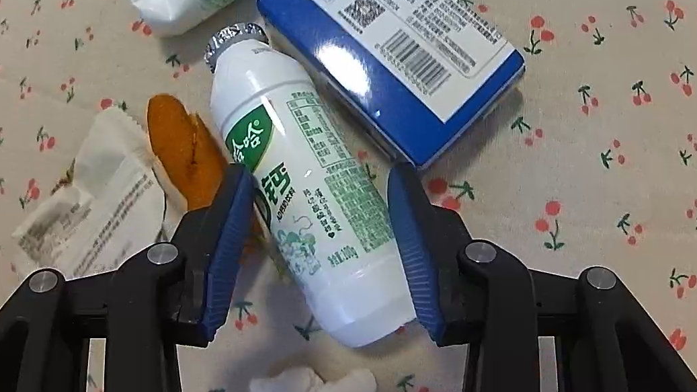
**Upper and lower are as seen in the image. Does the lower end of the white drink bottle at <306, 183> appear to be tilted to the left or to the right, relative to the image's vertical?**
Right

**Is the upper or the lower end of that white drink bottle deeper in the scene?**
Upper

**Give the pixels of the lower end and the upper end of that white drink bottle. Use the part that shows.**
<389, 335> and <229, 26>

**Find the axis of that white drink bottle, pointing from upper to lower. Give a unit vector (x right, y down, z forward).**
x=0.47, y=0.86, z=-0.20

